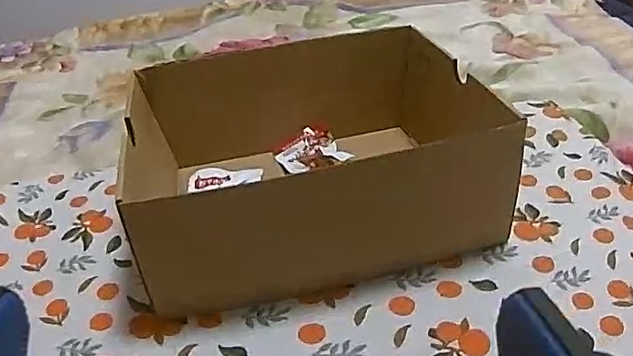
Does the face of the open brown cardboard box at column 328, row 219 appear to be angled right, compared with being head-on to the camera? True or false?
True
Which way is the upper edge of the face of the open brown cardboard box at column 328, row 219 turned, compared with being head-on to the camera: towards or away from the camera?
Towards
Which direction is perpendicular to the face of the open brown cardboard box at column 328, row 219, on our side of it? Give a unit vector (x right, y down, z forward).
[0.25, 0.57, -0.78]
